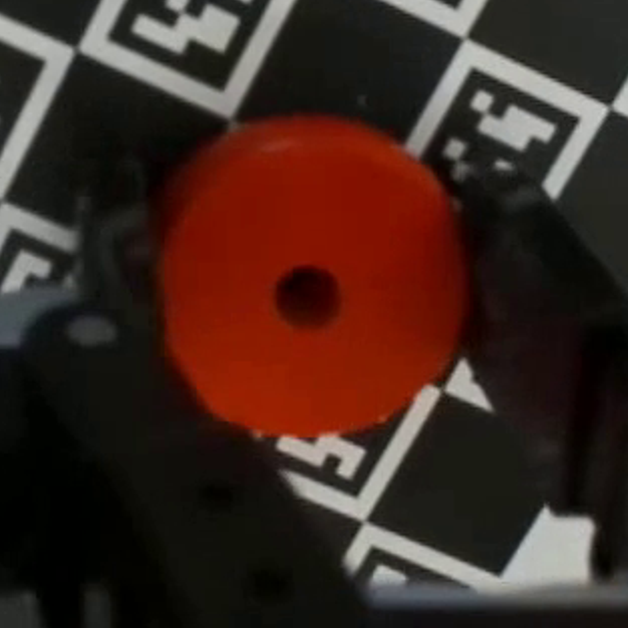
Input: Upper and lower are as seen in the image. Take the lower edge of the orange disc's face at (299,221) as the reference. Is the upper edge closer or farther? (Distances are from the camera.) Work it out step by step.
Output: Normal (right, down, forward): (0.21, 0.36, -0.91)
Result: Closer
